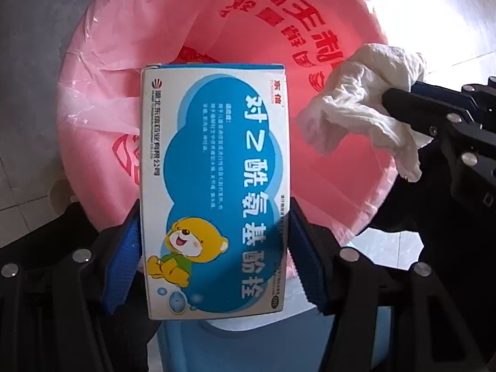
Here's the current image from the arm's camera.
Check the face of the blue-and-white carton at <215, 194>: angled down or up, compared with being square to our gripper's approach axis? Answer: up
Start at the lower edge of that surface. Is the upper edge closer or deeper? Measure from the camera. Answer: closer
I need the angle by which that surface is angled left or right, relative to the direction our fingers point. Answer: right by 7°
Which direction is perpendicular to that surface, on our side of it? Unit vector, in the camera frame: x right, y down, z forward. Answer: x=0.23, y=0.11, z=-0.97
